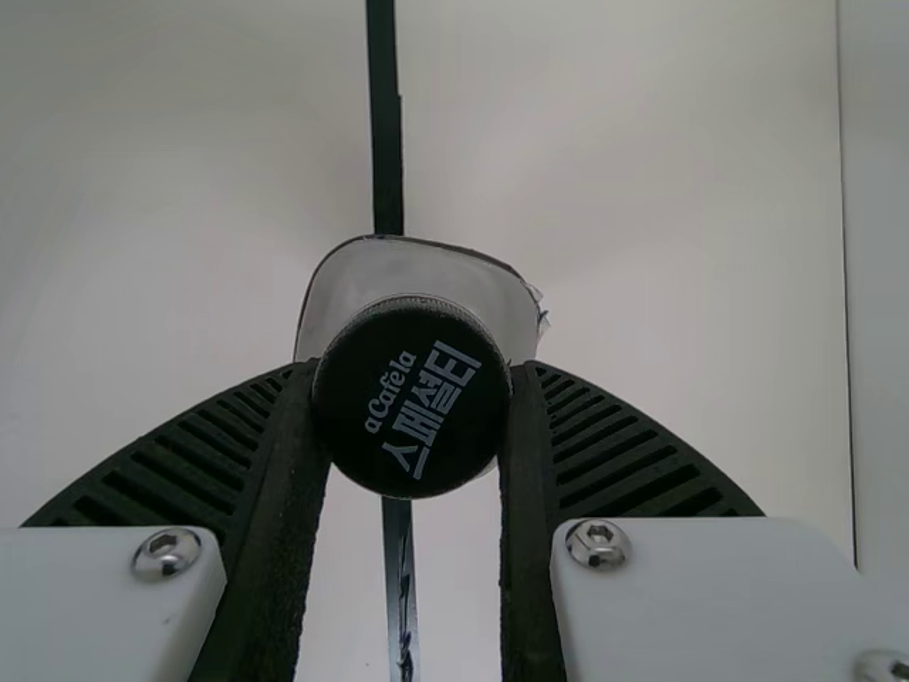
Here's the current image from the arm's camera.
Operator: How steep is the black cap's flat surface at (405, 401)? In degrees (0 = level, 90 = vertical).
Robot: 16 degrees
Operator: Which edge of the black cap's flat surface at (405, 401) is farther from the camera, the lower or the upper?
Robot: the lower edge
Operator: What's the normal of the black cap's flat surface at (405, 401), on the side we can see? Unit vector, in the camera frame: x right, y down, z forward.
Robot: x=0.00, y=0.25, z=-0.97
